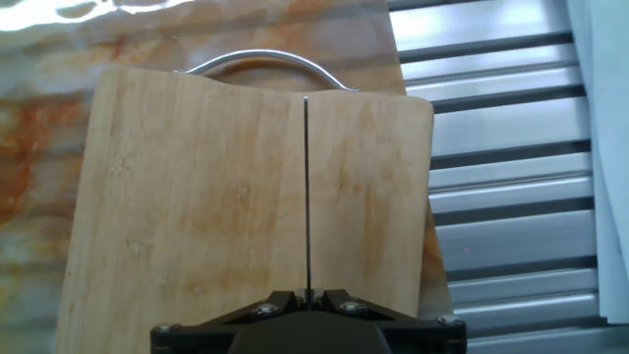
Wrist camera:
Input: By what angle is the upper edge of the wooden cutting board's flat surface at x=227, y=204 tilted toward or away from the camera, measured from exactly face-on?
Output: Away from the camera by 1°.
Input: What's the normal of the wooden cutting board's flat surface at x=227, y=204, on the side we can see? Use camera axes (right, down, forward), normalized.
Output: [-0.05, -0.08, -1.00]
